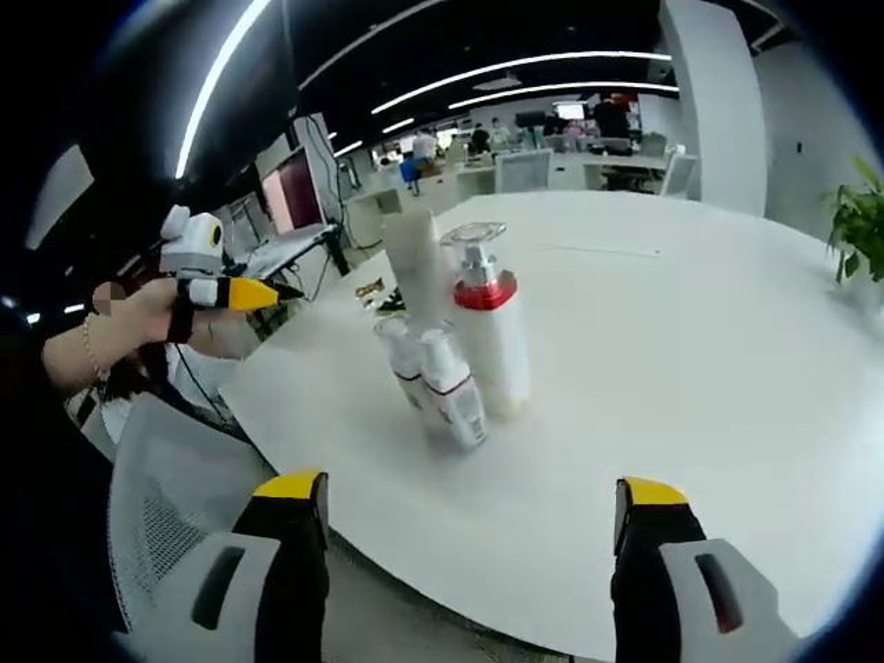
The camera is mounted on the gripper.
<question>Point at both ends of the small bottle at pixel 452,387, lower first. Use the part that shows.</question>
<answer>475,446 and 430,328</answer>
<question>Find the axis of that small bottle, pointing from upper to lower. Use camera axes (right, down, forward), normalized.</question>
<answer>x=0.29, y=0.83, z=0.47</answer>
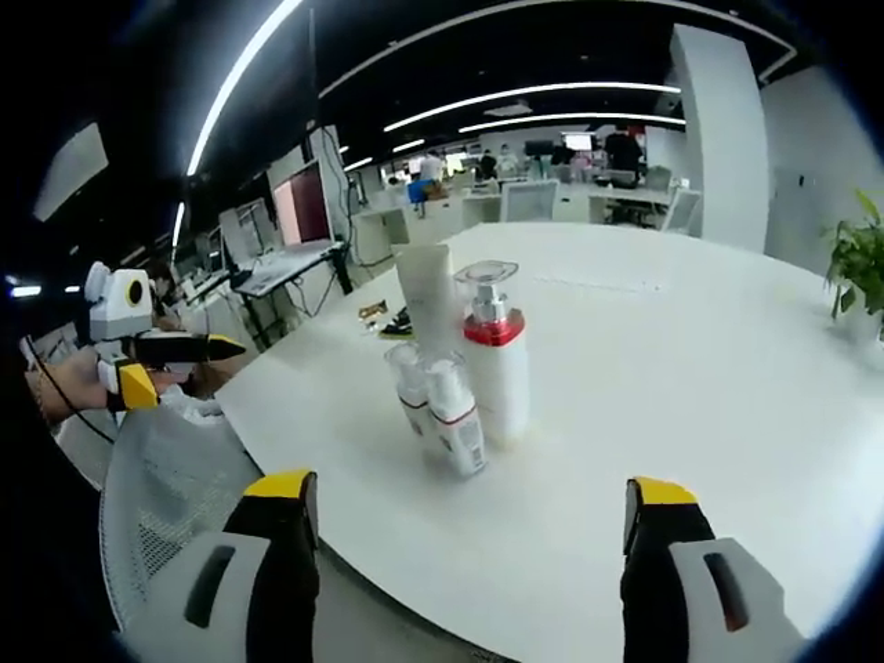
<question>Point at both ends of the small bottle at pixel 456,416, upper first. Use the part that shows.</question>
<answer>439,356 and 473,475</answer>
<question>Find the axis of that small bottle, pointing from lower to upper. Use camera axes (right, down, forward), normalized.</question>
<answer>x=-0.23, y=-0.89, z=-0.39</answer>
